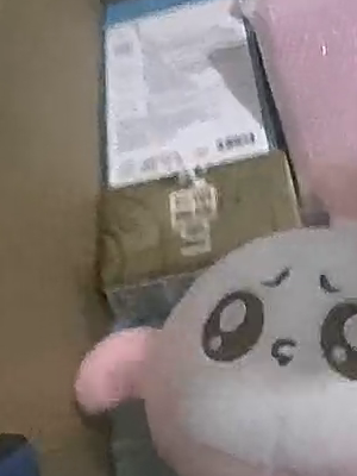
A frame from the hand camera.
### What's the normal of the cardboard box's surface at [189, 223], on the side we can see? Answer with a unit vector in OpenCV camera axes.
(-0.27, -0.61, -0.74)

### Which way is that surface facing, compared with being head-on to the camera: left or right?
Left

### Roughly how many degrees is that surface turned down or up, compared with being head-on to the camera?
Up by 40 deg

